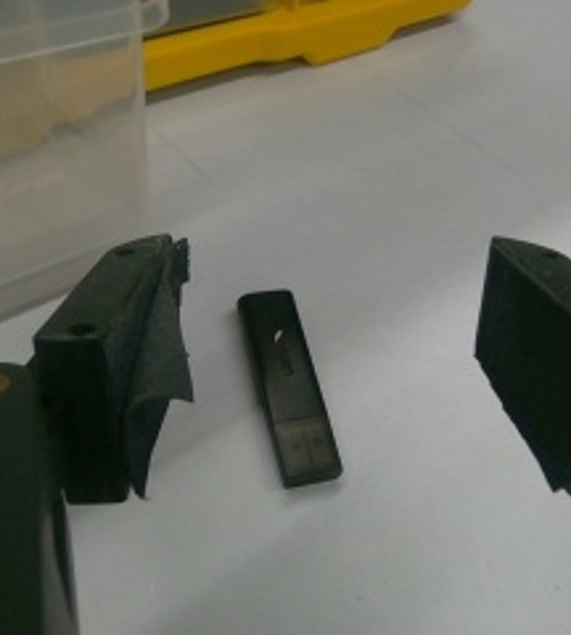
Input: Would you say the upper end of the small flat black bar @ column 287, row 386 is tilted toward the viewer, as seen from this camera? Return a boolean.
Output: false
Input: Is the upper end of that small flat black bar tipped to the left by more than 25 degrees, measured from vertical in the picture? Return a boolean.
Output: false
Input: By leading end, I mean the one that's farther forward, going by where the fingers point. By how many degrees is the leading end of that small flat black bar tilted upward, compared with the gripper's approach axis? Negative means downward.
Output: 38
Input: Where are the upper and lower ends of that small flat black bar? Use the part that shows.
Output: column 261, row 290 and column 314, row 485
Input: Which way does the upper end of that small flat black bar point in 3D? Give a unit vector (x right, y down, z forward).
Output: (-0.23, -0.80, 0.55)
